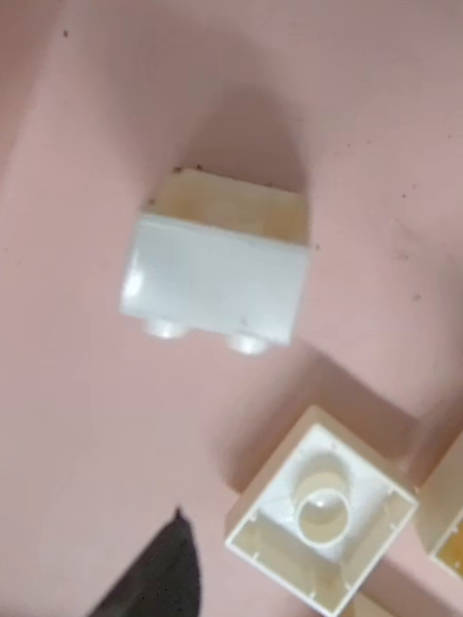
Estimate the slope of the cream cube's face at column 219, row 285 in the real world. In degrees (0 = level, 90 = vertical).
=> 5°
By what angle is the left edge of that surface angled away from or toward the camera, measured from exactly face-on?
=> 4° away from the camera
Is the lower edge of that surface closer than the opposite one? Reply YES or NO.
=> NO
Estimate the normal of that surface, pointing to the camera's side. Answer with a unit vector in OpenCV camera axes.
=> x=-0.04, y=0.34, z=-0.94
